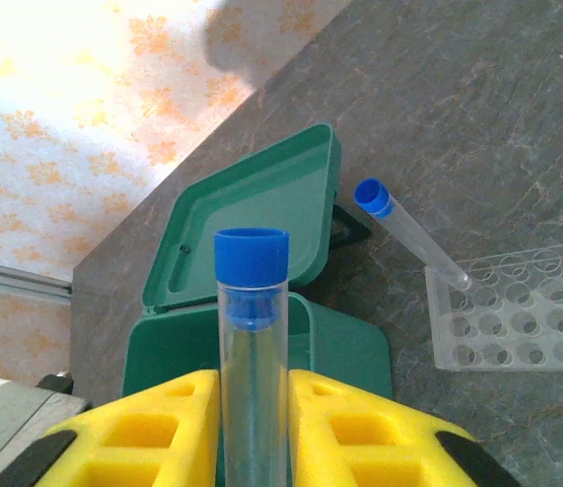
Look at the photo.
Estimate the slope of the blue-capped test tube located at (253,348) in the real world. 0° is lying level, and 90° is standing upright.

24 degrees.

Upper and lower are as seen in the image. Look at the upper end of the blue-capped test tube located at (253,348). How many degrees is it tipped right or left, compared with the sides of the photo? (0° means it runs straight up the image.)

0 degrees.

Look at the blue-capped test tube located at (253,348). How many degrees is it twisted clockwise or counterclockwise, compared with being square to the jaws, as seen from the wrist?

Clockwise by 1 degree.

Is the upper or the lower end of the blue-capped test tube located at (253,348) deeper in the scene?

Lower.

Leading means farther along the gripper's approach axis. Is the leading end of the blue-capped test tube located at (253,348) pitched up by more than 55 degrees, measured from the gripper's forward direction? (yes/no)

Yes.

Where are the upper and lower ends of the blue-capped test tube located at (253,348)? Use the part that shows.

(254,228) and (252,486)

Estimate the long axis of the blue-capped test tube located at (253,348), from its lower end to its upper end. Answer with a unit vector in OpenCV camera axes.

[0.02, -0.98, -0.20]

